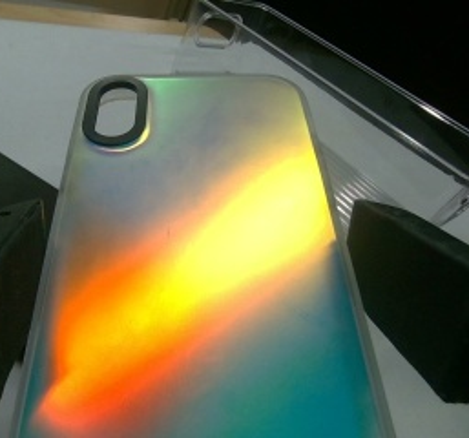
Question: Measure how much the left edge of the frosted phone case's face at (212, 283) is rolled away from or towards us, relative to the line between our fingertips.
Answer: 3° away from us

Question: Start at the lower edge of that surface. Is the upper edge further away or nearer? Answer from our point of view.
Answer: further away

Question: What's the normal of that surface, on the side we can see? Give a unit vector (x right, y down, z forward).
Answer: x=0.12, y=-0.52, z=-0.85

